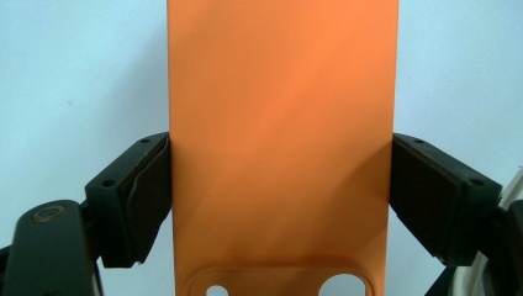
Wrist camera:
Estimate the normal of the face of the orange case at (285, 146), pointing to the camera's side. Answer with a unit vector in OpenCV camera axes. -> (0.03, 0.09, -1.00)
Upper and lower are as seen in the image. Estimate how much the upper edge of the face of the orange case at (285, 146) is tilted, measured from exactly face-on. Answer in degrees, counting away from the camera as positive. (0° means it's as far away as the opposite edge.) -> -5
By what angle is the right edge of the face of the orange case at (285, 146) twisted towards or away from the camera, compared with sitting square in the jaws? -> 2 deg away from the camera.
